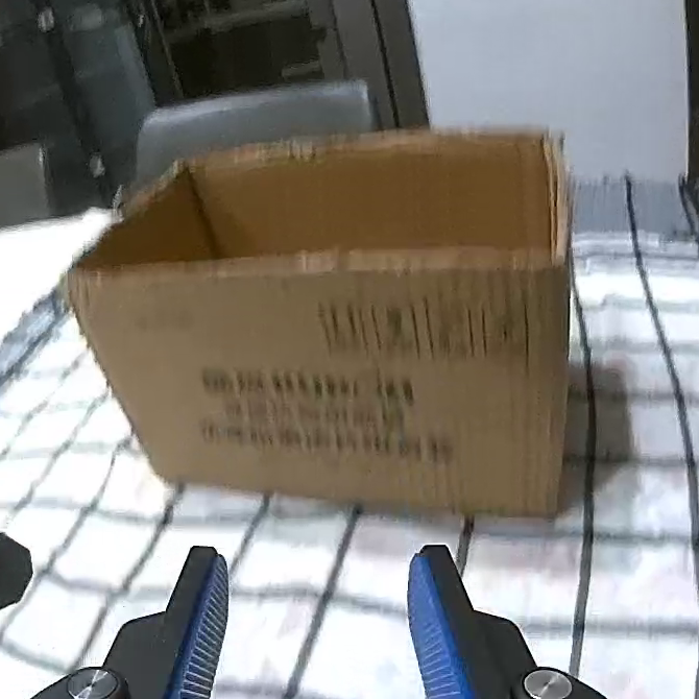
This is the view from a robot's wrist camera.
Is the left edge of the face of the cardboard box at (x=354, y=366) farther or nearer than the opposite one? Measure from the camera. farther
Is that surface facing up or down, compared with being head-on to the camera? down
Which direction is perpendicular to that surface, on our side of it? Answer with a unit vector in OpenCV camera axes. x=-0.27, y=0.62, z=-0.74
